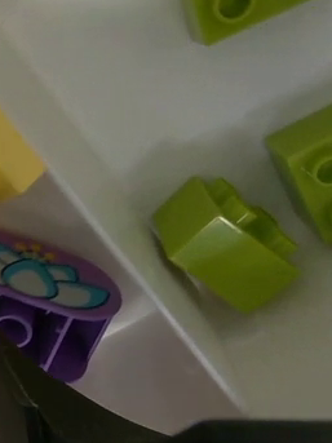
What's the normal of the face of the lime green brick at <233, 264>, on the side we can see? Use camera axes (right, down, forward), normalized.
x=0.14, y=0.44, z=-0.89
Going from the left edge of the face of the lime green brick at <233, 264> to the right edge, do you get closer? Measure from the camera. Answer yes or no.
No.
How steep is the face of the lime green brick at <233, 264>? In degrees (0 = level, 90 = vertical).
3°.
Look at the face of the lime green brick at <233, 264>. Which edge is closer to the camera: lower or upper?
Upper.
